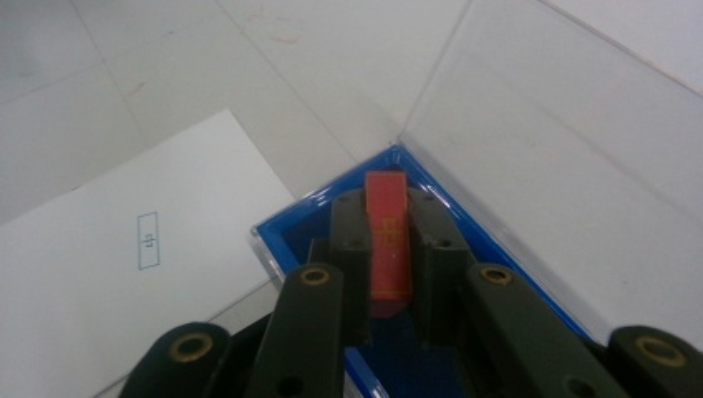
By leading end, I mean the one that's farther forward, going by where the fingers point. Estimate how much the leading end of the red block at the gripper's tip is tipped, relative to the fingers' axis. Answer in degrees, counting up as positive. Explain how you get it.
Ends: upper (388, 171); lower (391, 317)
Axis, lower to upper (right, down, forward): x=0.03, y=-0.90, z=0.44
Fingers: x=-0.01, y=-0.31, z=0.95
Result: 46
